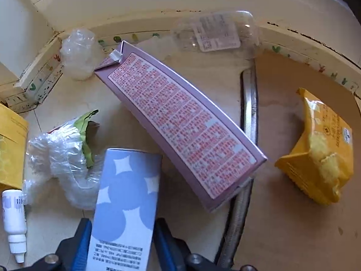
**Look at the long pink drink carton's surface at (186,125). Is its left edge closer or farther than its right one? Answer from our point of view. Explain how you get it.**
Normal (right, down, forward): x=-0.33, y=-0.29, z=-0.90
Result: farther

